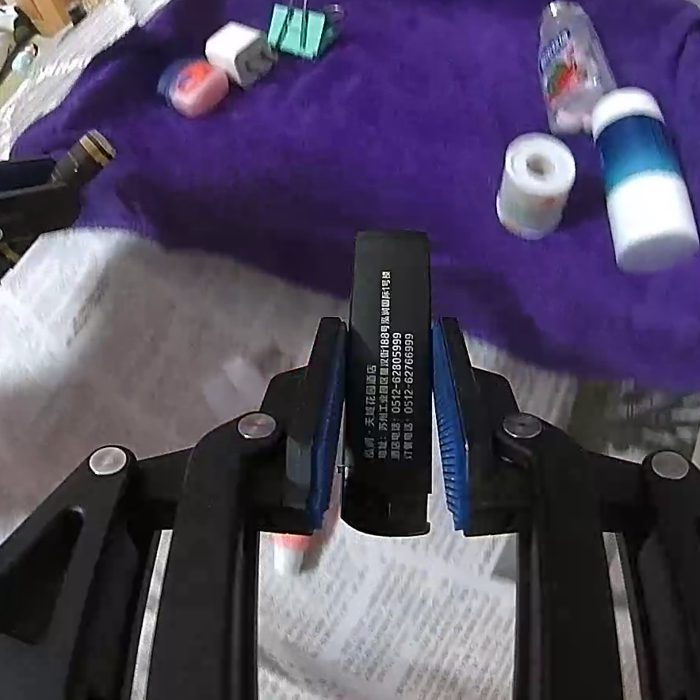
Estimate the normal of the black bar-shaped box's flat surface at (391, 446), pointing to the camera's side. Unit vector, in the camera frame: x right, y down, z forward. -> [-0.03, -0.15, -0.99]
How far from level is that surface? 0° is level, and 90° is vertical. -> 11 deg
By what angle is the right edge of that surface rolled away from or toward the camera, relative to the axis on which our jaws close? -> 2 deg away
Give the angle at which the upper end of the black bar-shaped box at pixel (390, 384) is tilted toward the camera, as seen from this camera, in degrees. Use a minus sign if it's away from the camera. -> -7
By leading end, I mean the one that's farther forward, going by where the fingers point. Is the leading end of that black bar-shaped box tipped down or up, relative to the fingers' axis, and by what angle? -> 48 deg up
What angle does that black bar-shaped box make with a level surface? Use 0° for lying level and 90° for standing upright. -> 5 deg
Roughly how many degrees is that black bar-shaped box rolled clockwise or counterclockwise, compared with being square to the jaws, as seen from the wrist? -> 1 deg clockwise
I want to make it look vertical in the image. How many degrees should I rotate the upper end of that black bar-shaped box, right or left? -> Turn it 1 deg left
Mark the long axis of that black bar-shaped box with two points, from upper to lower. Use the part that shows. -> (391, 231) and (388, 535)
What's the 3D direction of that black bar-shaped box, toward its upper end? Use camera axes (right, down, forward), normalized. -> [0.04, -0.98, 0.19]
